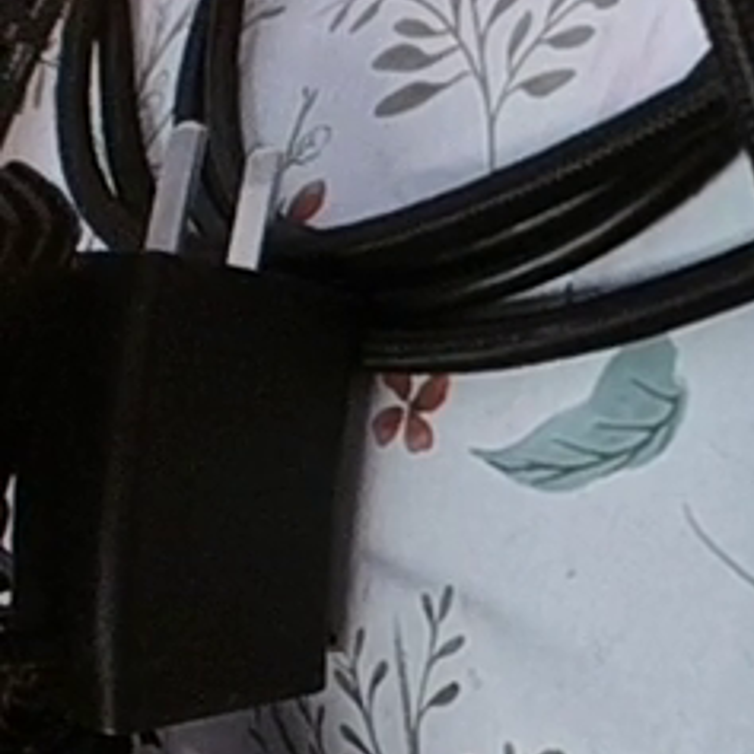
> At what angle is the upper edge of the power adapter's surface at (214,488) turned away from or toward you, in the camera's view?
Toward by 7 deg.
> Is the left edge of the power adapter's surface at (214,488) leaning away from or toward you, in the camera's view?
Toward.
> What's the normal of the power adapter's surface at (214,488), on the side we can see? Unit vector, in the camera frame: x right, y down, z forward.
x=0.63, y=0.06, z=-0.77
